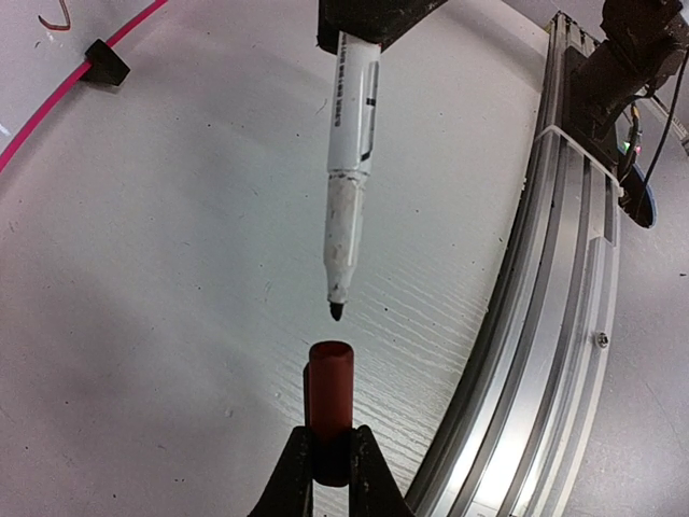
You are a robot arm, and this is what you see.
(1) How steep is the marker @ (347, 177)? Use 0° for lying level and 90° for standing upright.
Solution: 29°
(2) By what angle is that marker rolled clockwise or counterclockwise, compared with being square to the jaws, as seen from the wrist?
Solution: 5° clockwise
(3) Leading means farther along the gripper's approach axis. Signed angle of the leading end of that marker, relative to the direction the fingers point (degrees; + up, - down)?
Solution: 71
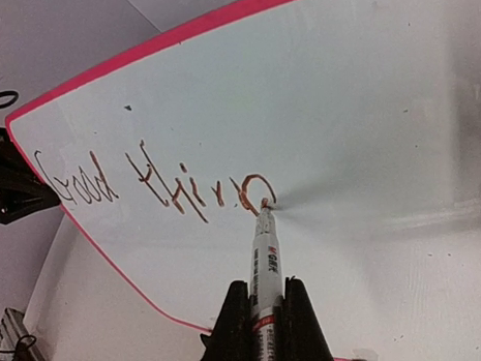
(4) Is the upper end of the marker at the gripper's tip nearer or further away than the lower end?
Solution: Further away
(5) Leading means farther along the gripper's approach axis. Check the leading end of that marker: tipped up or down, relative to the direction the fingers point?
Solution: Down
